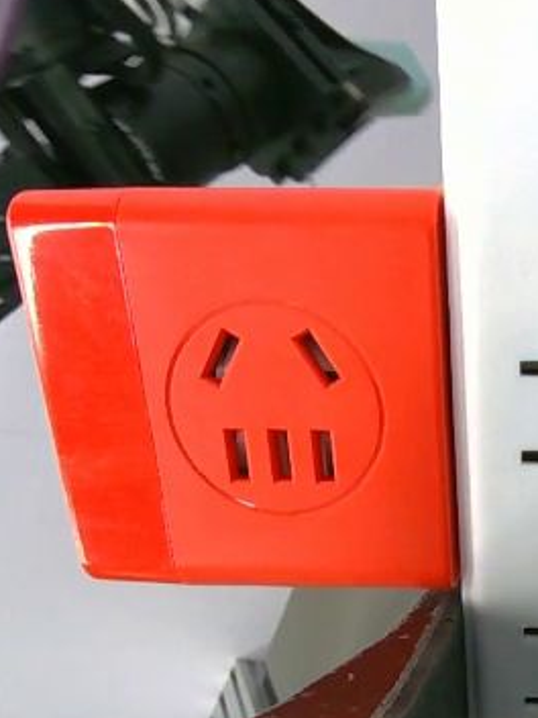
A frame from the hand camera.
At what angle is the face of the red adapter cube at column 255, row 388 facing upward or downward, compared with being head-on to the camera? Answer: 15 degrees down
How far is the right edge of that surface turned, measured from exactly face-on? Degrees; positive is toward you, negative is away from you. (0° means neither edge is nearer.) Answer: 22
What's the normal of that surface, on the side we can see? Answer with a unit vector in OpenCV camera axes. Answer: x=-0.35, y=0.20, z=-0.91
